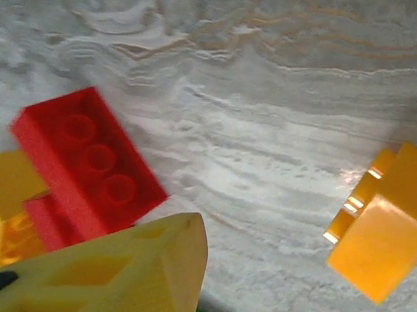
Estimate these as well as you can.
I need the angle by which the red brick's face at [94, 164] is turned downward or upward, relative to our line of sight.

24° up.

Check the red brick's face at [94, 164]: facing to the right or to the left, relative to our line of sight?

Right.

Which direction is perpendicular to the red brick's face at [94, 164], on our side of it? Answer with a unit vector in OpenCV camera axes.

x=0.56, y=-0.39, z=-0.73

